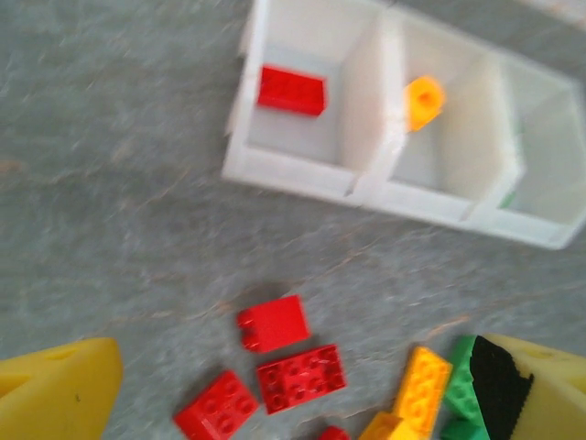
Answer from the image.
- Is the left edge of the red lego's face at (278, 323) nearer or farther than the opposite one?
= nearer
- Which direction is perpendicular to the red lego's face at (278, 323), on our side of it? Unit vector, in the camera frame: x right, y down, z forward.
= (0.35, -0.31, -0.88)
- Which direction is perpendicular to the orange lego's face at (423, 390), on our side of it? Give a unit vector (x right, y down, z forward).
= (0.27, -0.31, -0.91)
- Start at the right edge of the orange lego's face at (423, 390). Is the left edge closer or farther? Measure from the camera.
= closer
